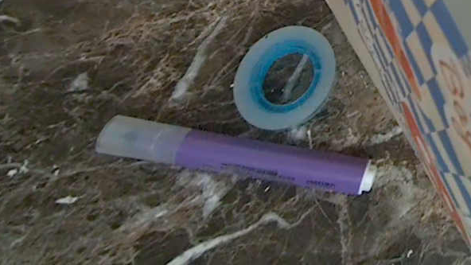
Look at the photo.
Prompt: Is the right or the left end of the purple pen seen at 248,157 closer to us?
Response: The right end

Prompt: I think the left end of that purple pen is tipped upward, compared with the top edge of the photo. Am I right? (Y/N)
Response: Y

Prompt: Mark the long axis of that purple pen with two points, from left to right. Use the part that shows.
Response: 100,132 and 373,179

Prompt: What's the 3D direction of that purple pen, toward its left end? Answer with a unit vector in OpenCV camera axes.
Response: (-0.93, -0.30, 0.22)

